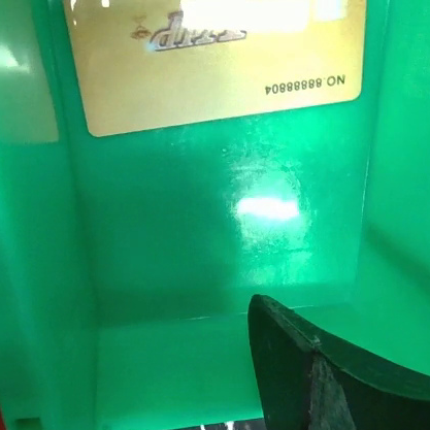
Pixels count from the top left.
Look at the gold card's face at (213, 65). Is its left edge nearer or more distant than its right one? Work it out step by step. Normal (right, down, forward): x=0.18, y=0.38, z=-0.91
Result: nearer
